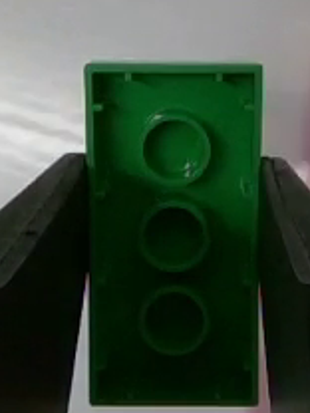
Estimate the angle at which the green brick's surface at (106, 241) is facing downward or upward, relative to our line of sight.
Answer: down by 13 deg
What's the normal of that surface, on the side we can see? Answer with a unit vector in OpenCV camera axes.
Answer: (-0.05, 0.18, -0.98)
